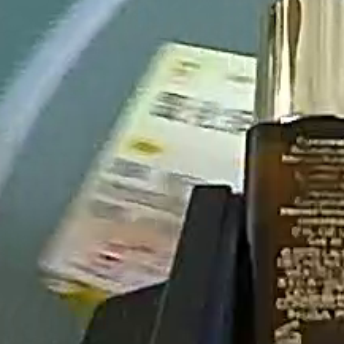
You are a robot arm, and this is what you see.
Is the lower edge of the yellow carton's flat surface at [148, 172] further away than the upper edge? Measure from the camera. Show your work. Normal (right, down, forward): [-0.32, -0.53, -0.79]
Result: Nope
